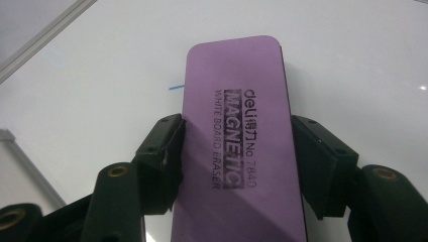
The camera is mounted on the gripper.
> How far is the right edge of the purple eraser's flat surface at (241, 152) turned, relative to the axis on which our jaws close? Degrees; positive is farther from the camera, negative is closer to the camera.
-9
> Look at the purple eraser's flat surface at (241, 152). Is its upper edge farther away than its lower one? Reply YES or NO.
YES
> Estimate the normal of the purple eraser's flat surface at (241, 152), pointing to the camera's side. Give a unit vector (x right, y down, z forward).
x=-0.15, y=-0.36, z=-0.92
